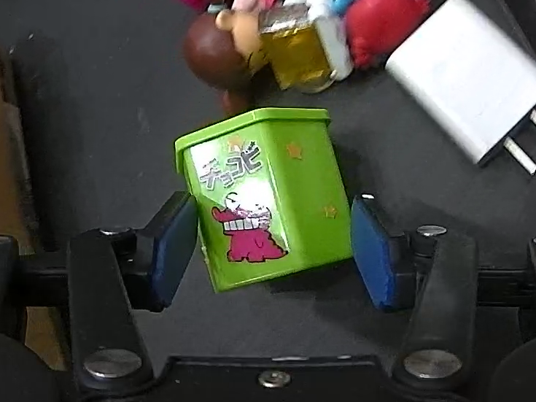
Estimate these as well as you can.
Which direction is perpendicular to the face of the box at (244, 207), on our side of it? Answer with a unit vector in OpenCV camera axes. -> [-0.30, 0.04, -0.95]
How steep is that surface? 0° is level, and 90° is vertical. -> 15 degrees
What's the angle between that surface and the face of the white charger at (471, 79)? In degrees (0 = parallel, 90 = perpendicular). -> 11 degrees
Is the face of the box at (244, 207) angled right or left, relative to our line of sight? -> Left
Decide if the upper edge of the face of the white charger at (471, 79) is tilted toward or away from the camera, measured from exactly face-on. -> Away
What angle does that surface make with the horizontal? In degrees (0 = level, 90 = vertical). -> 5 degrees
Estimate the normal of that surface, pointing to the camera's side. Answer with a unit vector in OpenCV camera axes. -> [-0.44, -0.08, -0.90]
